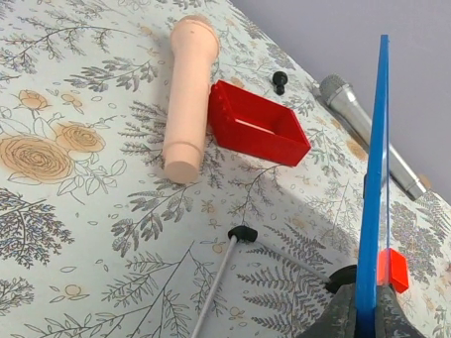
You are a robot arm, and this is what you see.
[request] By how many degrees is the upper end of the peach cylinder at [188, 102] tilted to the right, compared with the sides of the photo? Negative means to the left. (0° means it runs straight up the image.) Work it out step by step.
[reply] Ends: upper [196, 15]; lower [182, 183]
Result: 5
